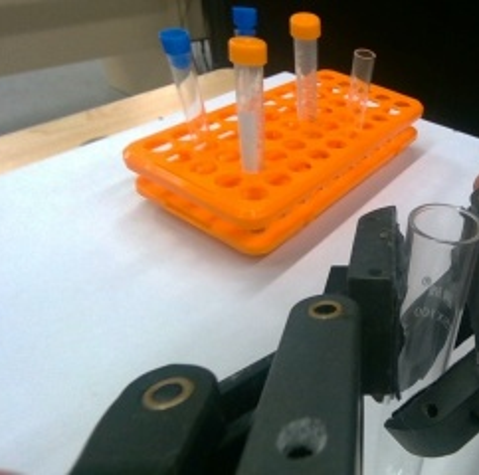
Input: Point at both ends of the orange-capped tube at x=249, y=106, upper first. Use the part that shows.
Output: x=246, y=37 and x=252, y=171
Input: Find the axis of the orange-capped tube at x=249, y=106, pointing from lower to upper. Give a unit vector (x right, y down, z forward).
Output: (-0.06, -0.80, -0.60)
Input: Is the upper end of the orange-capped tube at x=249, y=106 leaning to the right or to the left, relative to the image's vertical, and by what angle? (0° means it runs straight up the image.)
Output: left by 3°
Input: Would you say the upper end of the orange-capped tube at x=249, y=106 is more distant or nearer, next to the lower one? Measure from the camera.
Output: nearer
